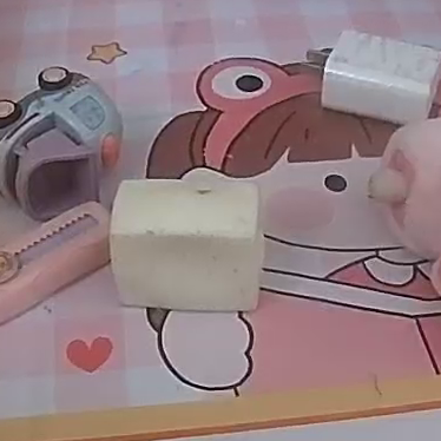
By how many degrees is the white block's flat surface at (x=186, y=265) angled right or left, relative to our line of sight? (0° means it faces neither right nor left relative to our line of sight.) Left by 5°.
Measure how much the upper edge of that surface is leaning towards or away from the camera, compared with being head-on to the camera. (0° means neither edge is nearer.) Towards the camera by 43°.
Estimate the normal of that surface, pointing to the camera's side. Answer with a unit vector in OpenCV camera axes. (-0.04, 0.65, -0.76)
